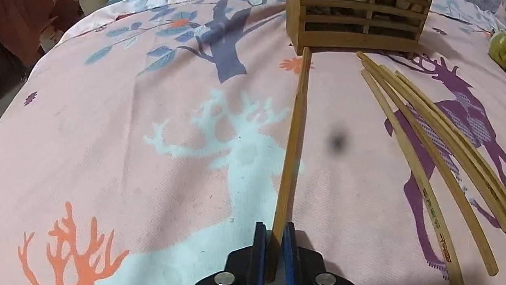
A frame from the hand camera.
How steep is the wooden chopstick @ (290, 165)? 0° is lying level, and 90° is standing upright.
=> 0°
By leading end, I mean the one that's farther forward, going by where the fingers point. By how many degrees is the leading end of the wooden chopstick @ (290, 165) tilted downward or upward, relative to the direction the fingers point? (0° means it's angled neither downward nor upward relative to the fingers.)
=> 41° up
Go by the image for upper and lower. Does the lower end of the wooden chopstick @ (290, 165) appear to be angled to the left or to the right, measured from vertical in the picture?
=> left
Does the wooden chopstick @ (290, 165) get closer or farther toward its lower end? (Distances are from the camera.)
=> closer
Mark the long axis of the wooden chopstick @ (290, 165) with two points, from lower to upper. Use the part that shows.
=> (268, 282) and (309, 47)
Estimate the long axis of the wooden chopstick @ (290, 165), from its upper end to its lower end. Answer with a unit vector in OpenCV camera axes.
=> (-0.22, 0.77, -0.60)
